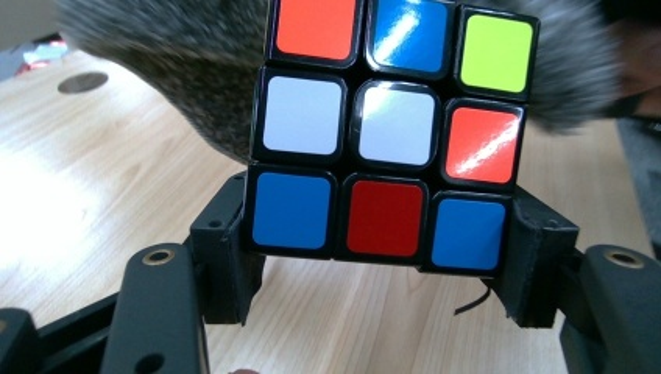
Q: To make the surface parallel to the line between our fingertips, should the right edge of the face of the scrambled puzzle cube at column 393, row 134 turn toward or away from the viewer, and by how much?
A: turn it toward the viewer by 3°
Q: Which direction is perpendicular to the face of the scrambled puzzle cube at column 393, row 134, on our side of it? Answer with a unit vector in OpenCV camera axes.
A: x=0.06, y=0.14, z=-0.99
